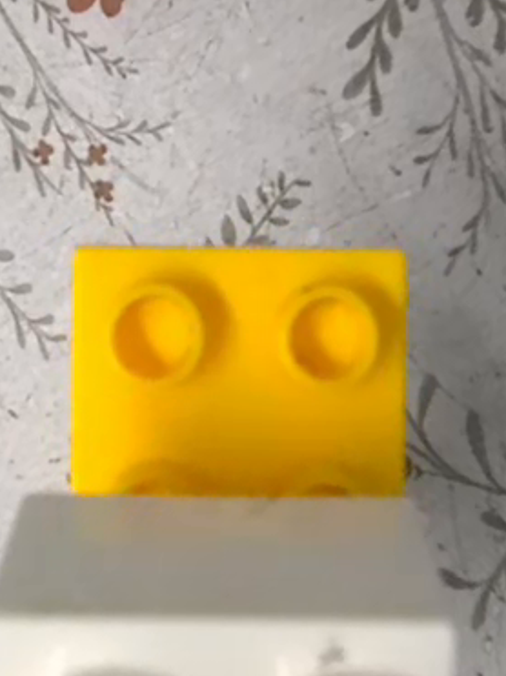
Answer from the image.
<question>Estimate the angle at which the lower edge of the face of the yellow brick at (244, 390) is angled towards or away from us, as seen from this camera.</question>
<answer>away by 4°</answer>
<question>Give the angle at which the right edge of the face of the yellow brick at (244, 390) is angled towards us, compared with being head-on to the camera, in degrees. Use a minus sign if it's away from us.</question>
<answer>0</answer>
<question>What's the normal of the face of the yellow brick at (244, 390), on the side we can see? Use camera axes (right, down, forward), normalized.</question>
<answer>(0.01, 0.02, -1.00)</answer>
